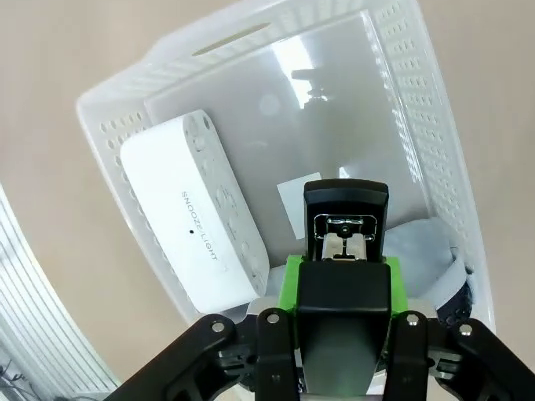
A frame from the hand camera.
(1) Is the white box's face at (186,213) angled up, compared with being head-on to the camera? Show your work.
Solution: Normal (right, down, forward): (-0.12, 0.31, -0.94)
Result: No.
